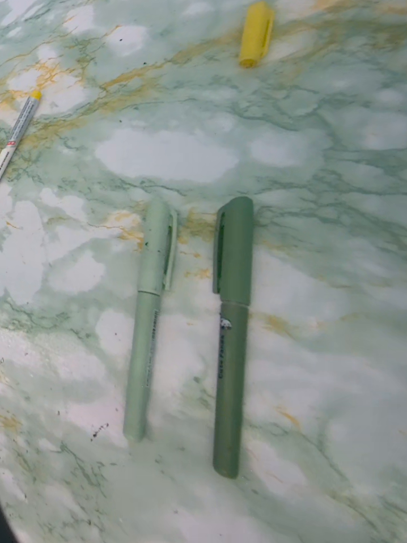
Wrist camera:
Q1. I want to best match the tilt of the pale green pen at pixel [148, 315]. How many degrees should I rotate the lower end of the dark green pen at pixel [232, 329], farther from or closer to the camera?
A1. 0°

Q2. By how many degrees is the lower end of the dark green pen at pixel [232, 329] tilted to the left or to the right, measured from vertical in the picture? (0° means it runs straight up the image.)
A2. 2° left

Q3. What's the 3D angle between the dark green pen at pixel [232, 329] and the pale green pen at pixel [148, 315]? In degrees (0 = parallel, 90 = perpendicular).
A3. 3°

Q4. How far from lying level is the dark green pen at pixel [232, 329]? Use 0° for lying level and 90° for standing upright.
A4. 1°

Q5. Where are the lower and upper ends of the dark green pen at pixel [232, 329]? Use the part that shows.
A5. [226, 477] and [236, 196]

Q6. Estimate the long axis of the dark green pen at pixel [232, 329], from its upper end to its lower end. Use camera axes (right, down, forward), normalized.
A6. (-0.09, 0.97, -0.21)

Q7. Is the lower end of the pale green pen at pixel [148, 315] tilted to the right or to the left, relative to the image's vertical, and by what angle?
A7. 8° left

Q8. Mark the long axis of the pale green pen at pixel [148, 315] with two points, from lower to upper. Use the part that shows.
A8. [130, 440] and [164, 199]

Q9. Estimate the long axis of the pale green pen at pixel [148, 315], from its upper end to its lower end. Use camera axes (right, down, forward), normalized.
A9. (-0.14, 0.97, -0.20)

